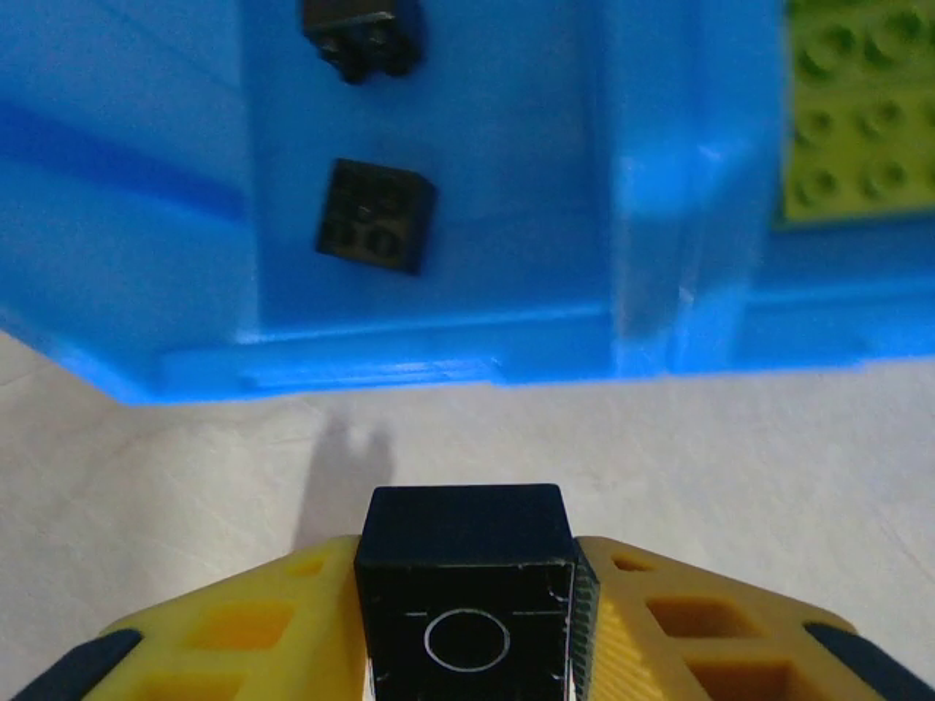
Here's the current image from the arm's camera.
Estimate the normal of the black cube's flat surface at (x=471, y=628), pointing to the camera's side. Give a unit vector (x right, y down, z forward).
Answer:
[0.00, 0.33, -0.94]
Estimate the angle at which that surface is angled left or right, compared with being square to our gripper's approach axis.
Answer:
0°
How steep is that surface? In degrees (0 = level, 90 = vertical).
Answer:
21°
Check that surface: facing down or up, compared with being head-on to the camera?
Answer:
Down
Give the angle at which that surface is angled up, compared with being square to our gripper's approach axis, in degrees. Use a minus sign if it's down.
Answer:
7
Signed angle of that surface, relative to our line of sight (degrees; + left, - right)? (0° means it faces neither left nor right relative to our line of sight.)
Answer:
-1
